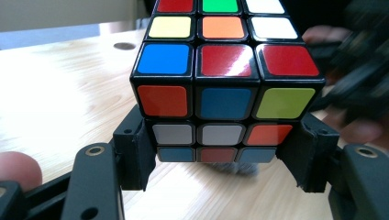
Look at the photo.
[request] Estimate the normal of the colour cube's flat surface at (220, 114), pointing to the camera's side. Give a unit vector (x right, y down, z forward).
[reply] [-0.03, 0.76, -0.65]
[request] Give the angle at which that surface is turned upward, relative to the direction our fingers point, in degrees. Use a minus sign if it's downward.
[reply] -31
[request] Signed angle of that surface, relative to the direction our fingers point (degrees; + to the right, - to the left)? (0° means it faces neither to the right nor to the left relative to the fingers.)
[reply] -2
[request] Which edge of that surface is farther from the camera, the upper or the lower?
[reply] The lower edge
